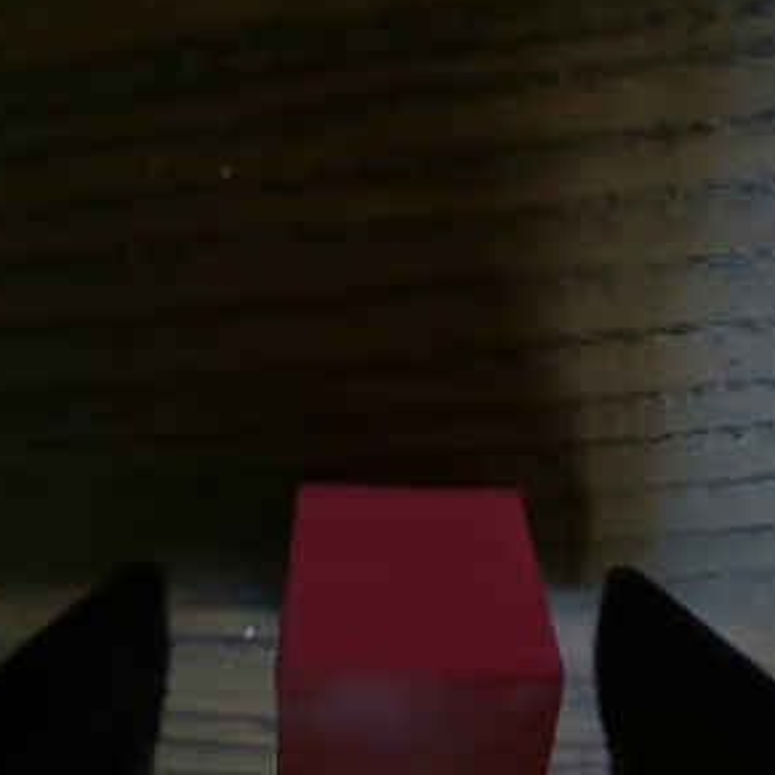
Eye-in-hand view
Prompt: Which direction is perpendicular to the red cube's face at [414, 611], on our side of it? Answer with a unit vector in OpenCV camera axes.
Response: [0.04, -0.87, -0.49]

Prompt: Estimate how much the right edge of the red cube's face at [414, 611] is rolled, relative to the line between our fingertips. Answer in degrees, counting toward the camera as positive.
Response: -3

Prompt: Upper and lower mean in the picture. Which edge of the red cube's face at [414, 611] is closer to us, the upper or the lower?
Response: Lower.

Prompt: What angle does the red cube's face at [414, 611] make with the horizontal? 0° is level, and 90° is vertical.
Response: 89 degrees.

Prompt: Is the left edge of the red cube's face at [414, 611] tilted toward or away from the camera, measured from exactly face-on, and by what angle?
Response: Toward by 5 degrees.

